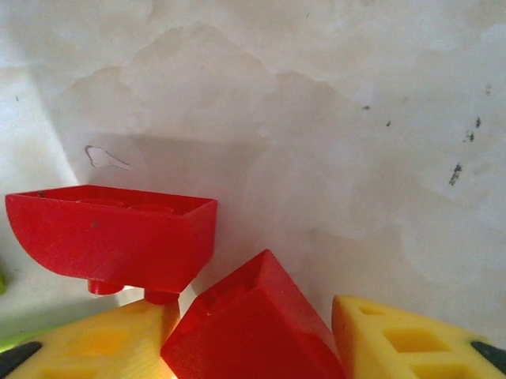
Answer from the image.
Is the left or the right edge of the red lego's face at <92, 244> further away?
Left.

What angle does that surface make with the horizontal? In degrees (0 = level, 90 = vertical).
4 degrees.

